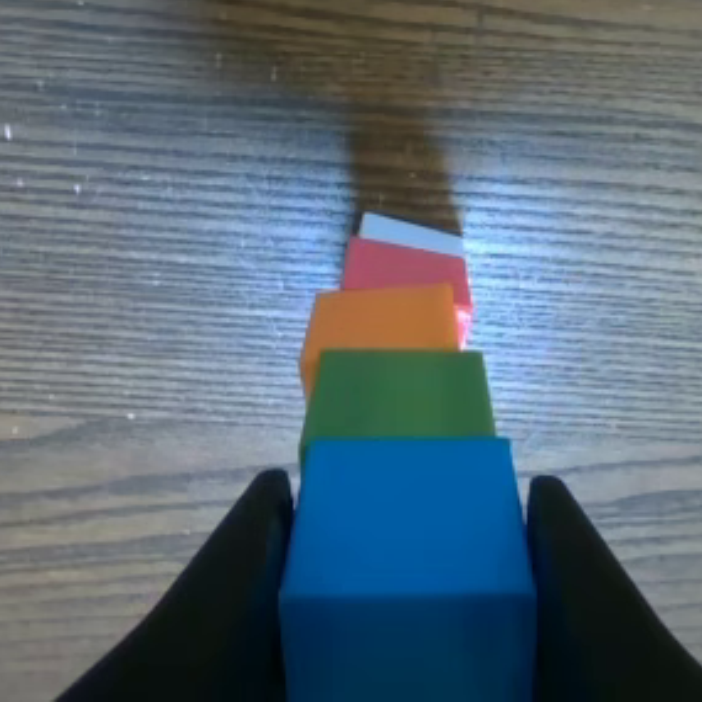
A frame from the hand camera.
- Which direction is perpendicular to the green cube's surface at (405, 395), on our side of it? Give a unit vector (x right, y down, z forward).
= x=-0.05, y=-0.82, z=-0.57
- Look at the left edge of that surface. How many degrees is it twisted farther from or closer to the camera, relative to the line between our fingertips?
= 1° farther from the camera
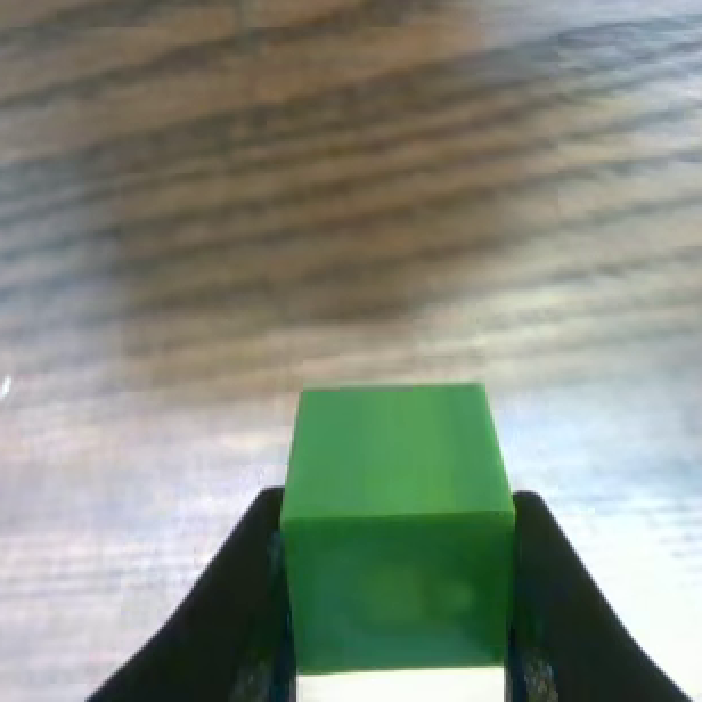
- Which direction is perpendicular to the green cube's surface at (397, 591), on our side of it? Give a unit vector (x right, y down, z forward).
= x=-0.07, y=0.33, z=-0.94
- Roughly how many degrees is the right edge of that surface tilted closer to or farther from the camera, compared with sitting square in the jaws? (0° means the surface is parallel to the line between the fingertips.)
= 1° farther from the camera
